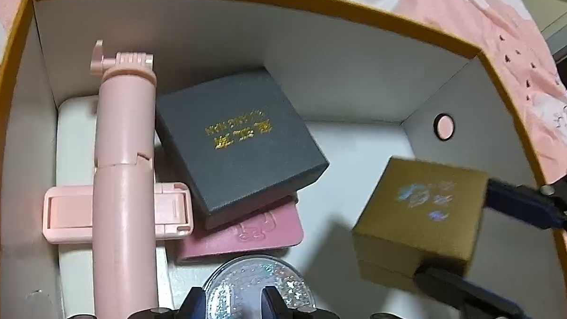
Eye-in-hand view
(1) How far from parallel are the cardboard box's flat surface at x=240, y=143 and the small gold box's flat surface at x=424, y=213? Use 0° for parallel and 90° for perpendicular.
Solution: 47 deg
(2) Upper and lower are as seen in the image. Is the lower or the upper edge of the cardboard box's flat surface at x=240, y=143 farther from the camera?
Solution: upper
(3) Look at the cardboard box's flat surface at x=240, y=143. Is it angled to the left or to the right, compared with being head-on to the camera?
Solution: right
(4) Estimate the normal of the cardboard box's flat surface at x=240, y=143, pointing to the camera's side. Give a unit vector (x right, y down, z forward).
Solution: (0.31, -0.44, -0.84)
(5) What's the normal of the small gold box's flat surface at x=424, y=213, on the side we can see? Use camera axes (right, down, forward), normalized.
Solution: (-0.39, -0.73, -0.57)
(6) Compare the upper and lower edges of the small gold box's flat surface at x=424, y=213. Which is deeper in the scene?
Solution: upper
